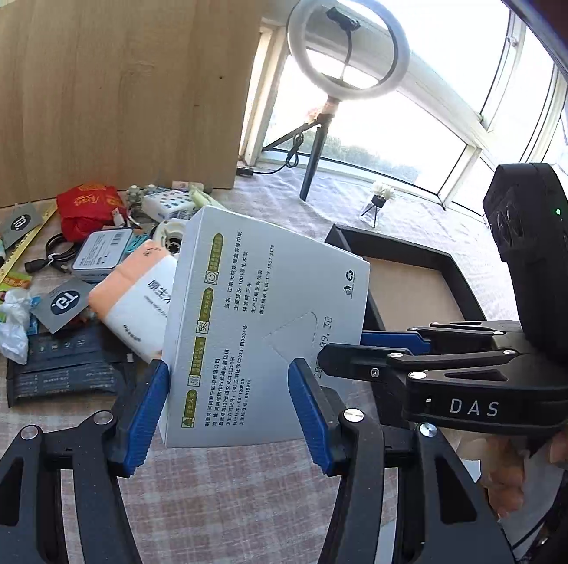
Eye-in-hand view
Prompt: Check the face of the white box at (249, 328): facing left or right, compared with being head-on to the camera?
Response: Right

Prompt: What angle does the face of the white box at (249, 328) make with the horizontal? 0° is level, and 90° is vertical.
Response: 38°

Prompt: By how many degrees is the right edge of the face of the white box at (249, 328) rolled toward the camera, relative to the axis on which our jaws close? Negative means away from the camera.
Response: -20

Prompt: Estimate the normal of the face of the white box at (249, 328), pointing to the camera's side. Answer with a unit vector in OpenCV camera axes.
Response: [0.54, -0.03, -0.84]

